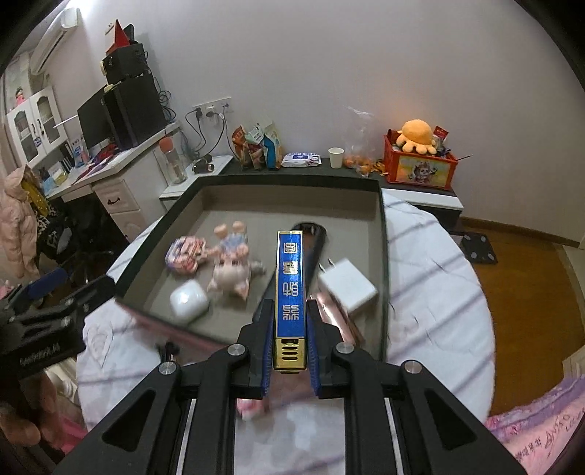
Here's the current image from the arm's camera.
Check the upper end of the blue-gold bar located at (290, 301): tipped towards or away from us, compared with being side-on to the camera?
away
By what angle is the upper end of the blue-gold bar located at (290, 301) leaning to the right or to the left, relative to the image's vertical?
right by 1°
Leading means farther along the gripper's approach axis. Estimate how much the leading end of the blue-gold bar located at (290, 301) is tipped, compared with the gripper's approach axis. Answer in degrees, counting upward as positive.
39
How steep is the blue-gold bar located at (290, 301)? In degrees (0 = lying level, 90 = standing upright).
5°
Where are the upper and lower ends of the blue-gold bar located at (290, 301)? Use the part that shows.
(291, 230) and (289, 372)
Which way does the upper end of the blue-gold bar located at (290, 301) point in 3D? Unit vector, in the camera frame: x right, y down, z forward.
[0.00, -0.77, 0.64]
